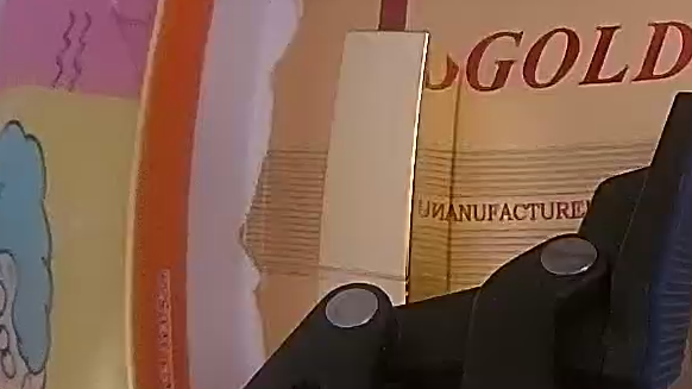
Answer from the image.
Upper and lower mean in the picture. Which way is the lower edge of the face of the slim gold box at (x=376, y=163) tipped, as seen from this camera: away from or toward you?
toward
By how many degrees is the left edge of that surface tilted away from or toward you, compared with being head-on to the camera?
28 deg away
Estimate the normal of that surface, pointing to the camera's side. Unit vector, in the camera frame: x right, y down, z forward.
x=-0.49, y=-0.19, z=-0.85
